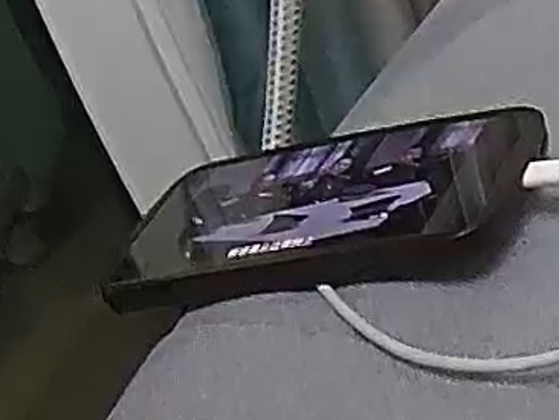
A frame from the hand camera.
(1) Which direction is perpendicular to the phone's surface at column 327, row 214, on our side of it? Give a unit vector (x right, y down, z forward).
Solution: x=-0.41, y=-0.80, z=-0.44
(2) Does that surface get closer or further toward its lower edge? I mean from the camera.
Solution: closer
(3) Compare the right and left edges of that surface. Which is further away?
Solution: left
